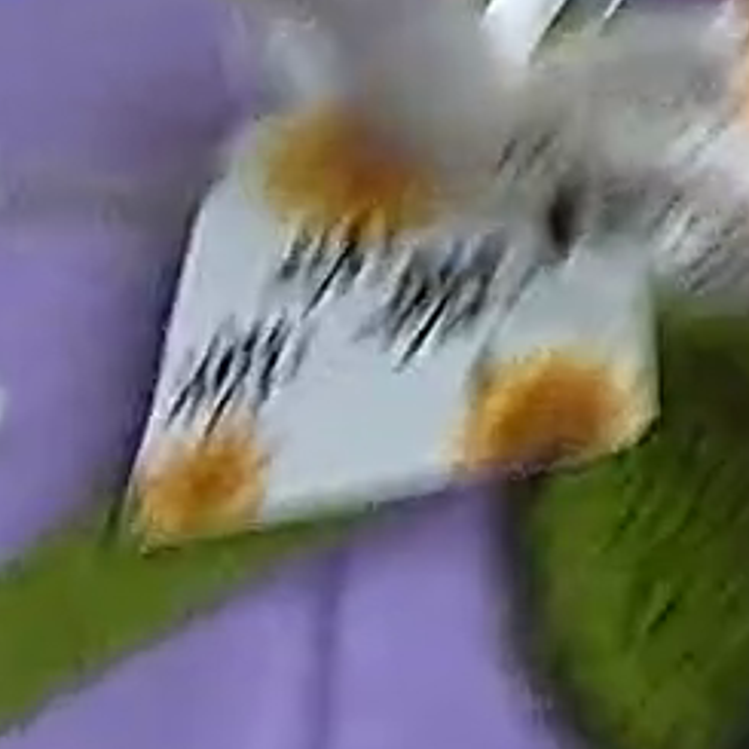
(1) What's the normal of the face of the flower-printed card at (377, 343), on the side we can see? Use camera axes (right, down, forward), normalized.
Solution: x=-0.37, y=-0.71, z=-0.60
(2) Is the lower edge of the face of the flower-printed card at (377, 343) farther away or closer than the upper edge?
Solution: Closer
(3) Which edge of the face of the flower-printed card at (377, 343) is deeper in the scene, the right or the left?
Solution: Left
